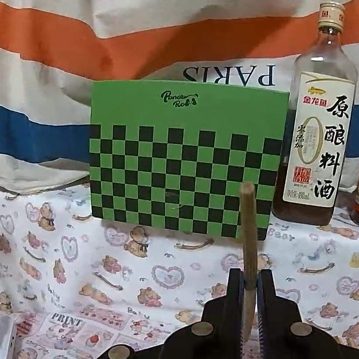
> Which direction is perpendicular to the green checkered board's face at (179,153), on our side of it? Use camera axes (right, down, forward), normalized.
(-0.24, 0.26, -0.94)
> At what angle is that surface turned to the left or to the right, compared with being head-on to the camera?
14 degrees left
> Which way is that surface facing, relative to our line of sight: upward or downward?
down
